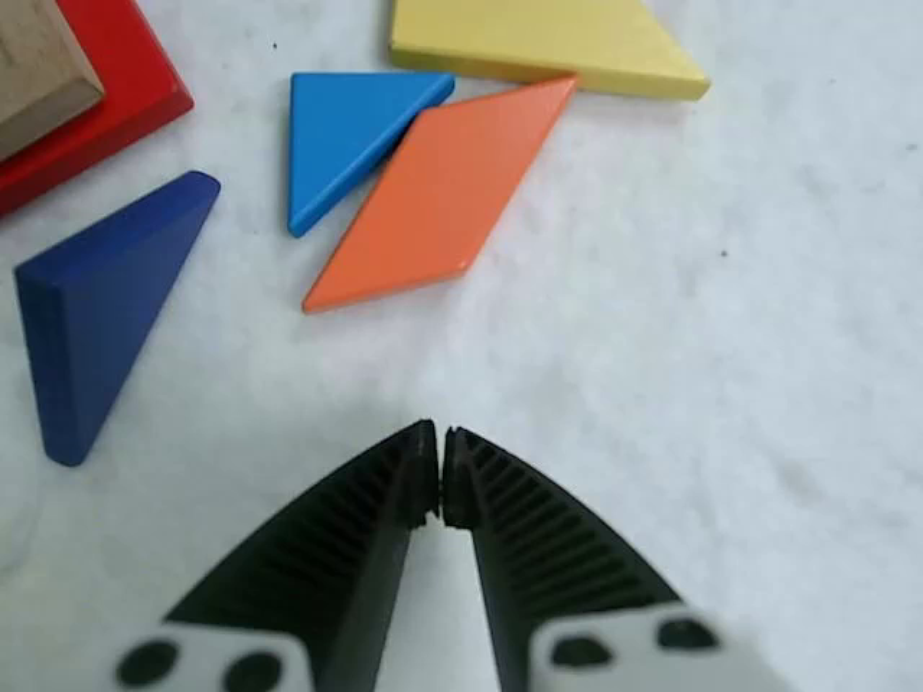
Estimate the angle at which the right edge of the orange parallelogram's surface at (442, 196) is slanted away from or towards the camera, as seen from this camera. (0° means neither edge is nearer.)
0 degrees.
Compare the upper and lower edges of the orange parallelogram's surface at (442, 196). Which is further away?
Upper.
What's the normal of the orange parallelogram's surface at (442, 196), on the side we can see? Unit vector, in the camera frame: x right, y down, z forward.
[0.03, -0.09, -1.00]
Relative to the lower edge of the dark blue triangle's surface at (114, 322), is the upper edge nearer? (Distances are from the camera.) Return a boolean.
True
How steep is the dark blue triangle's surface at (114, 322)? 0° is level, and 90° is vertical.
85 degrees.
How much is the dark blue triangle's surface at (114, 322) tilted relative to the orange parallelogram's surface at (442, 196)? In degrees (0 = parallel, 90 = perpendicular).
84 degrees.
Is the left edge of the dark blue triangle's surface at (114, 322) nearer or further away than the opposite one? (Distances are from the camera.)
Nearer.
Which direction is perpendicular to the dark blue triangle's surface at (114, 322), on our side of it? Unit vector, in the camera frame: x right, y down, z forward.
[0.91, 0.39, -0.12]
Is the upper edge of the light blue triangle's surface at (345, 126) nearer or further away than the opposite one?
Further away.
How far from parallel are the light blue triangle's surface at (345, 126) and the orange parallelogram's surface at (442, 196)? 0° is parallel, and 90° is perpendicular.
3 degrees.
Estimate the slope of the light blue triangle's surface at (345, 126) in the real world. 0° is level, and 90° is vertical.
2 degrees.
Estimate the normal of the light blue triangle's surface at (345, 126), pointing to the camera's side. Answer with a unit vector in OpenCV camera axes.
[-0.02, -0.11, -0.99]
